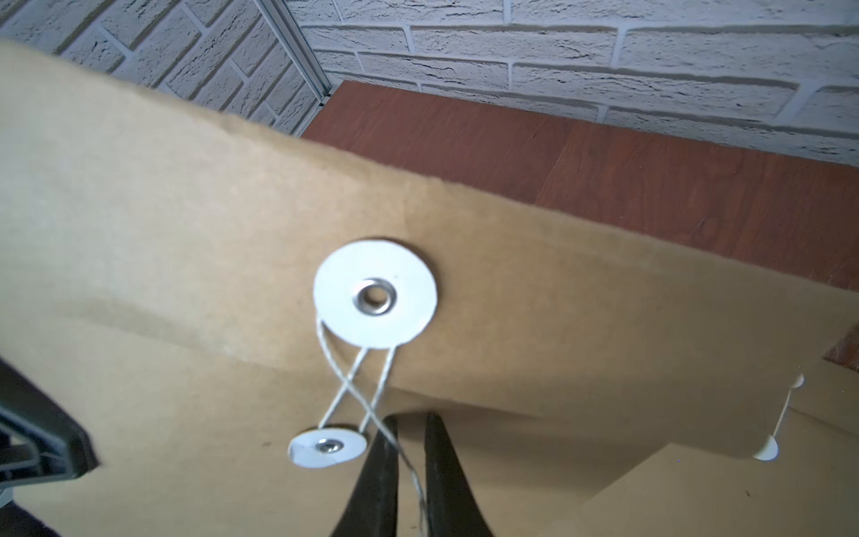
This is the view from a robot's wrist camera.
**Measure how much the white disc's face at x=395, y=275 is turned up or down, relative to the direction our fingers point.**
0°

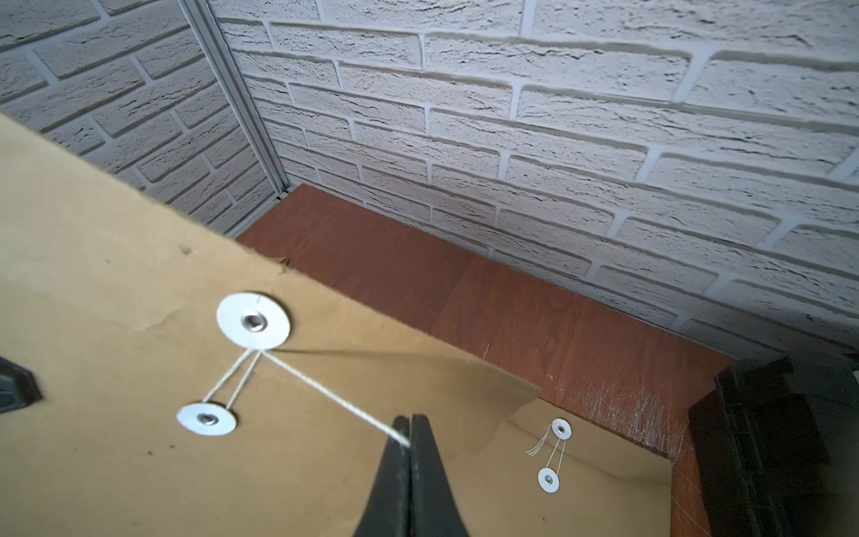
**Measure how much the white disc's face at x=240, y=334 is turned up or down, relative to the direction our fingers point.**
Down by 7°

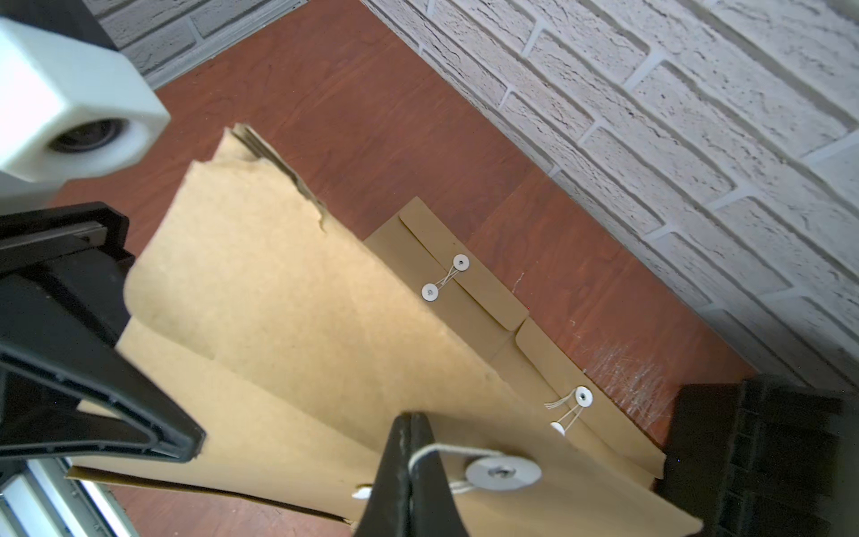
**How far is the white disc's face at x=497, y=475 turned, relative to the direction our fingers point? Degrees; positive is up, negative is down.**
-10

